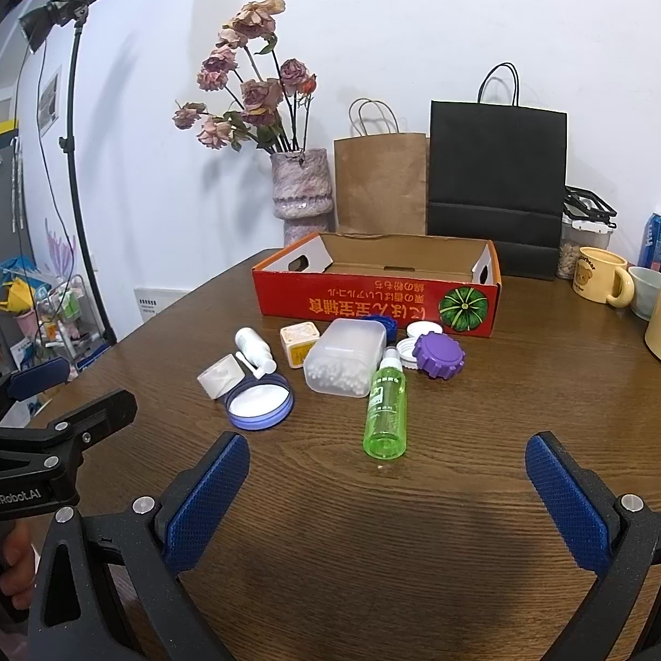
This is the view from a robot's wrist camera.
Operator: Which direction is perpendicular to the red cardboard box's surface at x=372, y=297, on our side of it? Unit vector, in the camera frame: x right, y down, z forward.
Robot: (-0.37, 0.52, -0.77)
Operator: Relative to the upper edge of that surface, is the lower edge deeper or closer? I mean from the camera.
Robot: deeper
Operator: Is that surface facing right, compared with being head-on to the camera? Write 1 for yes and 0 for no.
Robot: 0
